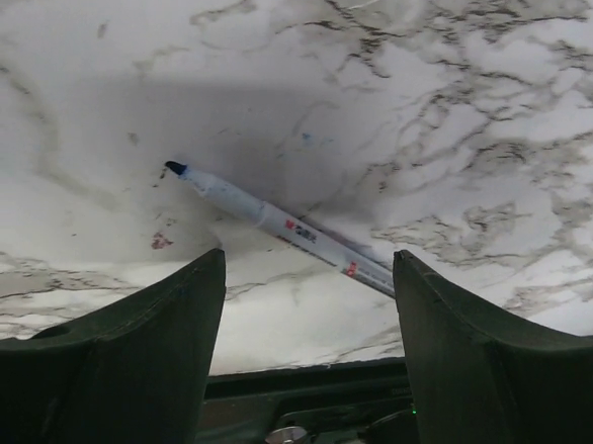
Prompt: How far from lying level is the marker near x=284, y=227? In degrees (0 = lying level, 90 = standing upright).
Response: 6°

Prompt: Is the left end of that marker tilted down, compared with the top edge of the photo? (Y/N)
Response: N

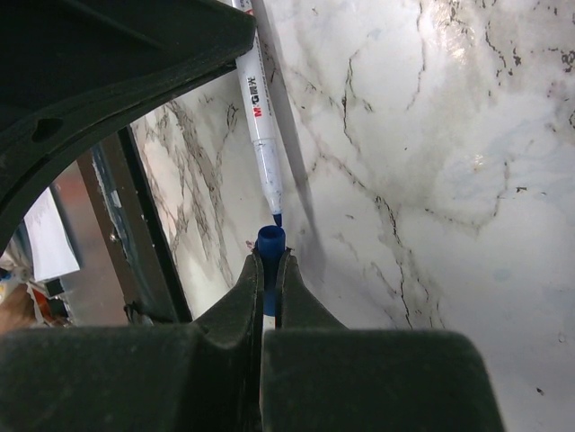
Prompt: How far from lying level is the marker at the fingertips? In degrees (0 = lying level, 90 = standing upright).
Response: 6°

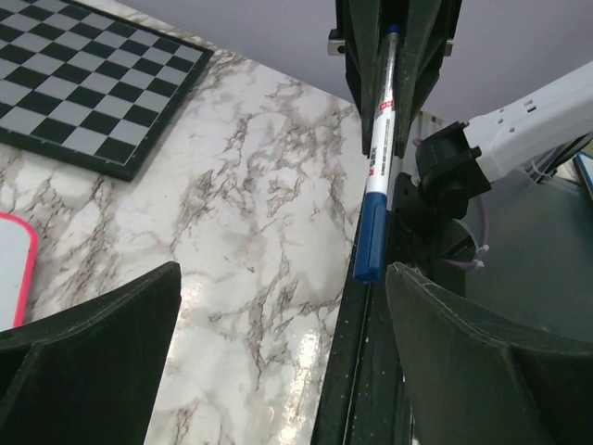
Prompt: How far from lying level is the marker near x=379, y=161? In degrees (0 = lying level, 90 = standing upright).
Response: 24°

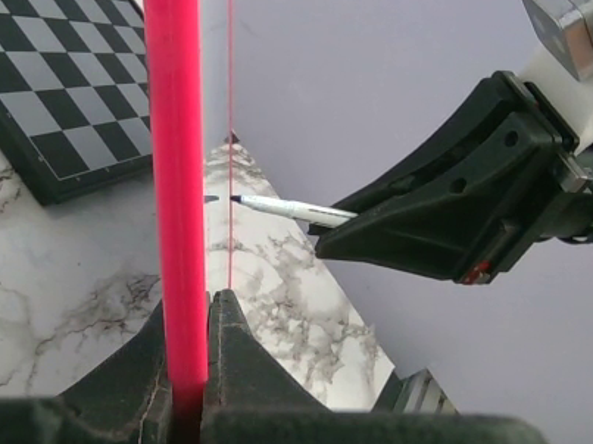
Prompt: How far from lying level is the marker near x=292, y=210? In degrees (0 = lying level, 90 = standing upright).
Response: 24°

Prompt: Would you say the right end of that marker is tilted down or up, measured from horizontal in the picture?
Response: down

